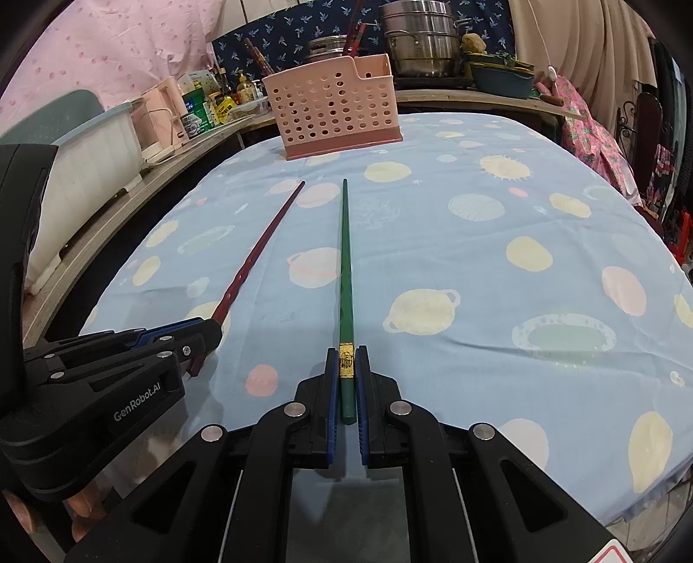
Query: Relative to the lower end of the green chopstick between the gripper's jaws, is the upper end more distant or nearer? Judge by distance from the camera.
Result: More distant.
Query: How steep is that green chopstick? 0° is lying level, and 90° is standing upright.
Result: 3 degrees.
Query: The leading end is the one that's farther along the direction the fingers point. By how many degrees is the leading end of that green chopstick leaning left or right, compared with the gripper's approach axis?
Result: 1 degree left.
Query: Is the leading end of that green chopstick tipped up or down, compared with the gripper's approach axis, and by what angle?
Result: 29 degrees up.
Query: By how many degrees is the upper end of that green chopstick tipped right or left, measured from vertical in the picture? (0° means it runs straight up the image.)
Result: 1 degree left.
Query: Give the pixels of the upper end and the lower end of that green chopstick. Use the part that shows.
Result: (345, 179) and (347, 425)
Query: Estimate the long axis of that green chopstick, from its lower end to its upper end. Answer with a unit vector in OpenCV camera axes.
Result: (-0.01, -0.67, 0.74)
